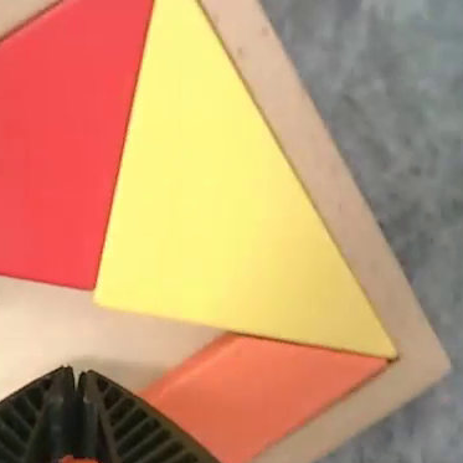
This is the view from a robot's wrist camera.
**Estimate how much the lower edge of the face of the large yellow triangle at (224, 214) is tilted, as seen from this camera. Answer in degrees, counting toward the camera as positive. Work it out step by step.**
Normal (right, down, forward): [0.32, 0.07, -0.94]
Result: -3

